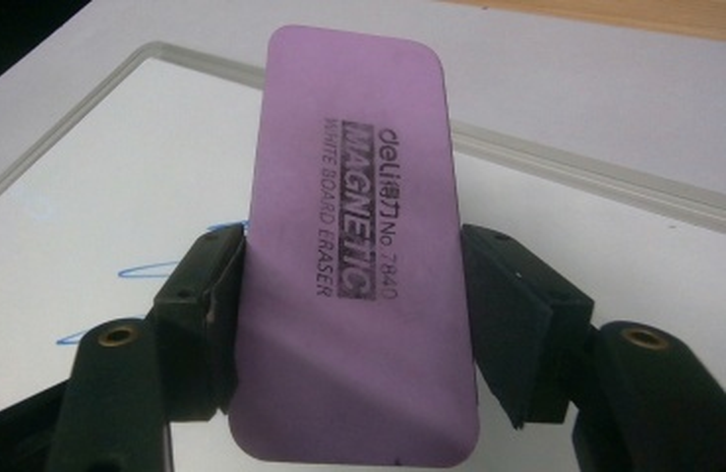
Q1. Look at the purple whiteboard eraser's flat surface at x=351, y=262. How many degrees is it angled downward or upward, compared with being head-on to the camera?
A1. Up by 16 degrees.

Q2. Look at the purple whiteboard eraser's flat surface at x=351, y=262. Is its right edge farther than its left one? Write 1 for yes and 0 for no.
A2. 1

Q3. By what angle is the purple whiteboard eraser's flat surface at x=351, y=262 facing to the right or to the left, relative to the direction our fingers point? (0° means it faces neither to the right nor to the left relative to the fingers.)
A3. Right by 4 degrees.

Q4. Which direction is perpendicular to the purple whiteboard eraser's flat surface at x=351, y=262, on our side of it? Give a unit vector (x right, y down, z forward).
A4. x=0.18, y=-0.32, z=-0.93

